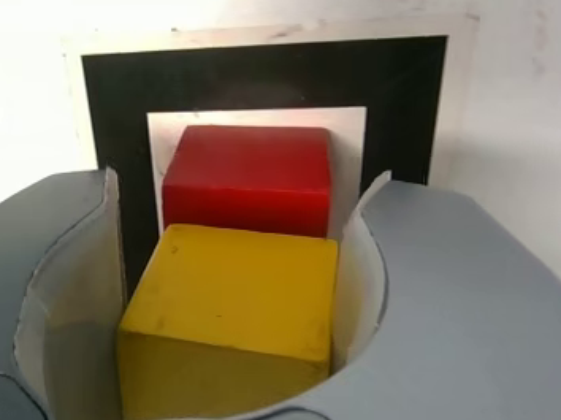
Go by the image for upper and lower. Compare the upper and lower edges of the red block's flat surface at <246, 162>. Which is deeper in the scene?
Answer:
upper
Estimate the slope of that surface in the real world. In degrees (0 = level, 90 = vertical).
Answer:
90°
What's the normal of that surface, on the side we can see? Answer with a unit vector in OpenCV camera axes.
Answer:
(0.05, -0.87, -0.49)
